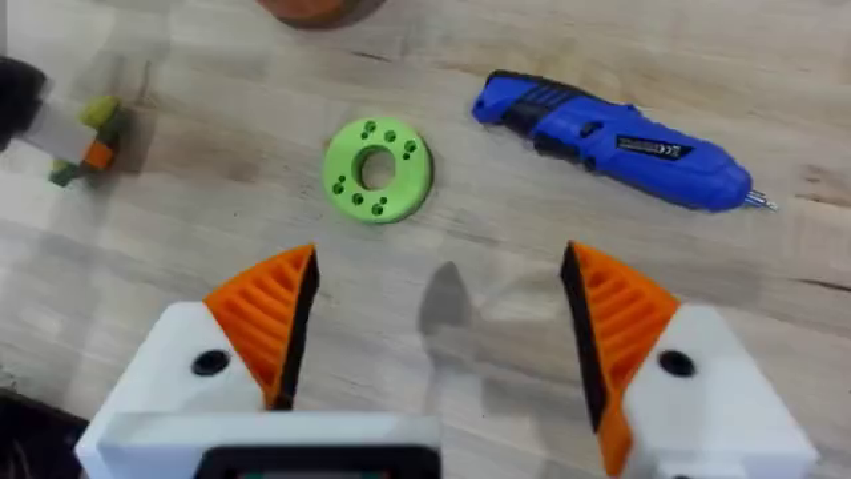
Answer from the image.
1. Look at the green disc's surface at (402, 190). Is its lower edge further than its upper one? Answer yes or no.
No
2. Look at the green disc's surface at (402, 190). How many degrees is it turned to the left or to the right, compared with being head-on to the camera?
14° left
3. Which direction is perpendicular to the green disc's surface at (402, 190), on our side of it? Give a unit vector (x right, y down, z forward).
(-0.19, -0.08, -0.98)
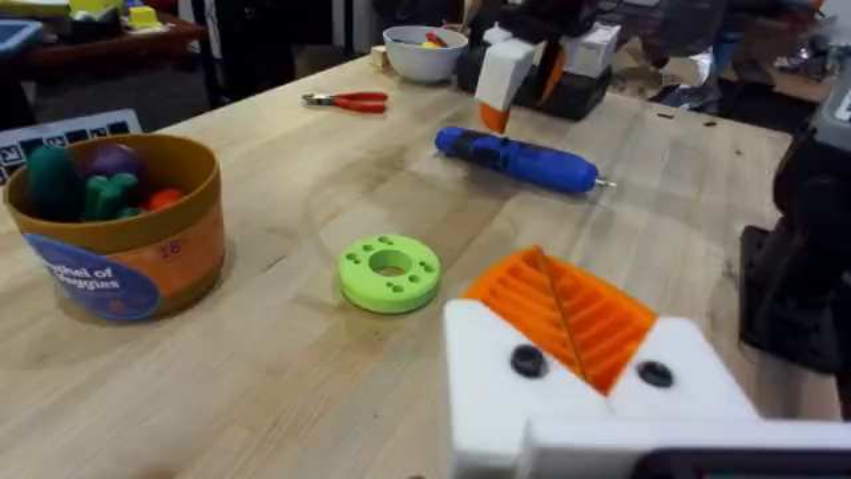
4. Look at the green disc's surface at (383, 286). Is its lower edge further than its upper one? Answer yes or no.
No
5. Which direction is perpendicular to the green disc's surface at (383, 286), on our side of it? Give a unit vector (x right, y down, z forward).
(0.08, -0.80, -0.60)
